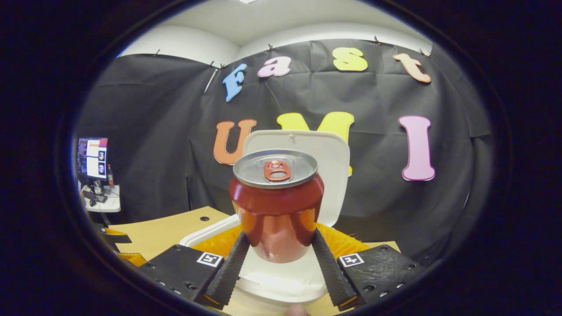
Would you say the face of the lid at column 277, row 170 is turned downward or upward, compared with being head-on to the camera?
upward
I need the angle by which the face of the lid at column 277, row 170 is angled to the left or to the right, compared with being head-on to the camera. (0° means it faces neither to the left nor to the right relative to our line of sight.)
to the left by 4 deg
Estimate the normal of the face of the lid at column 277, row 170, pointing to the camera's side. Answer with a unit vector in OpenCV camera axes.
[-0.02, -0.87, -0.49]
